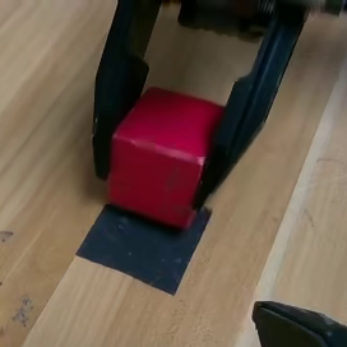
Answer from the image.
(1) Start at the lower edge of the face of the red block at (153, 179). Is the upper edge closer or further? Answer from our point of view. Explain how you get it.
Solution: Normal (right, down, forward): [-0.31, 0.57, -0.76]
Result: closer
